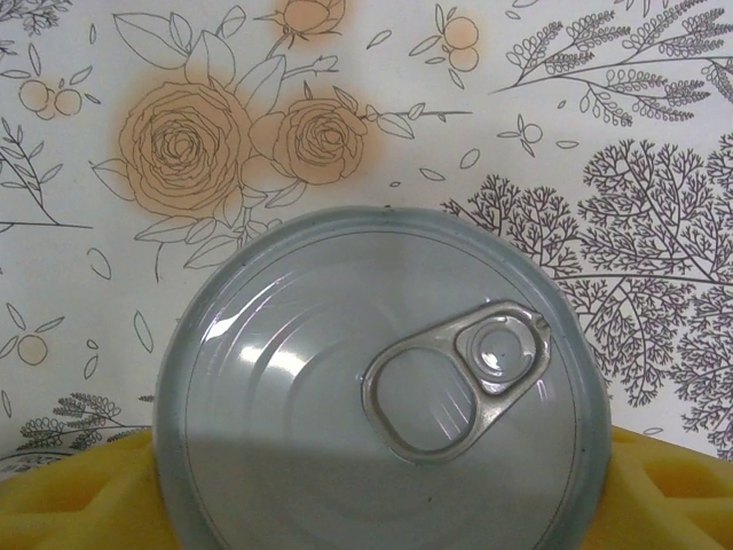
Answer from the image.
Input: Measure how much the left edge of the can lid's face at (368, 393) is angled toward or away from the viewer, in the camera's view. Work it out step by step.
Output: Normal (right, down, forward): (-0.04, -0.14, -0.99)
Result: away by 2°
